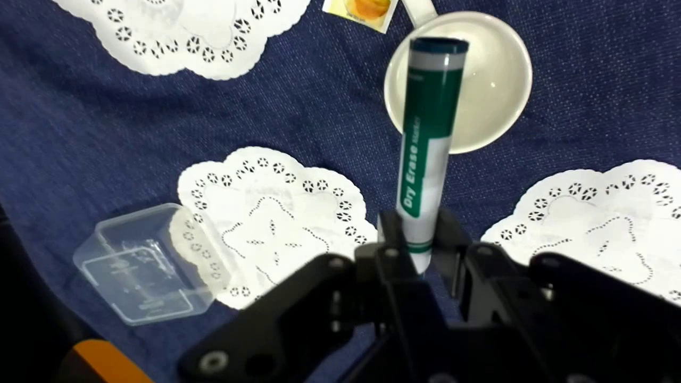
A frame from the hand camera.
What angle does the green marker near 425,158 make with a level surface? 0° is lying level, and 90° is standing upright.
3 degrees
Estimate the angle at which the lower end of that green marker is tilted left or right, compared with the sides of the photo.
left by 7 degrees
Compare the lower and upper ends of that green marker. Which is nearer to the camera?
the upper end
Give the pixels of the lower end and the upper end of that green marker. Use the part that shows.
412,272 and 440,37
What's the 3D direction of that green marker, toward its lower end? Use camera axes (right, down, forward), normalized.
x=0.01, y=0.84, z=0.55
